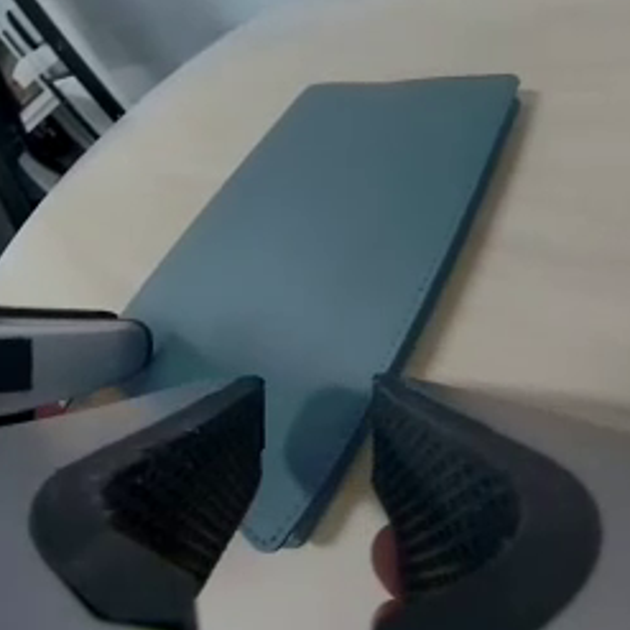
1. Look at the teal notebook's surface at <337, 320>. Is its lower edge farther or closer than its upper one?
closer
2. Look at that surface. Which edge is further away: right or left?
the left edge
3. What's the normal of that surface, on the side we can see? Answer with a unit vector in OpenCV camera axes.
(-0.44, -0.41, -0.80)
